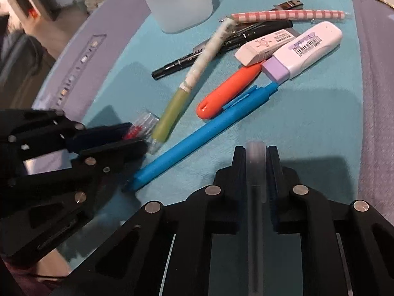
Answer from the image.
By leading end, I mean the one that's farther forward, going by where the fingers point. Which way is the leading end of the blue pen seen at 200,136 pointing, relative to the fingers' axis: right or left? Right.
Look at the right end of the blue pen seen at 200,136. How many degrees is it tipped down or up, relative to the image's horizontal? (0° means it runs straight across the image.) 36° up.
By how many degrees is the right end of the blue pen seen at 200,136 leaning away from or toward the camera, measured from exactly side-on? 6° toward the camera.
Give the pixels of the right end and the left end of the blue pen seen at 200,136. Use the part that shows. 275,82 and 125,190
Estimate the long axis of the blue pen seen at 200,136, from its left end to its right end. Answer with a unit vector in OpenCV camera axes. x=0.81, y=-0.58, z=-0.13
